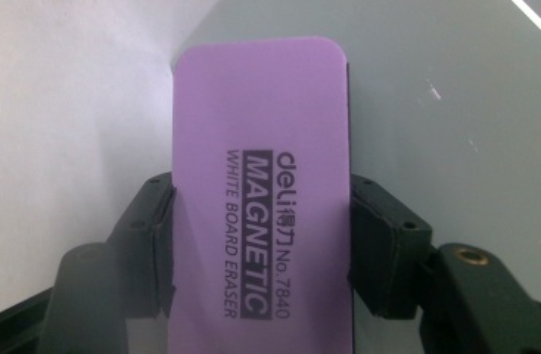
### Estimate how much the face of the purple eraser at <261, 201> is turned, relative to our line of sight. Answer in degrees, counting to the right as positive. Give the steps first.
Normal (right, down, forward): x=-0.01, y=-0.11, z=-0.99
Result: -2

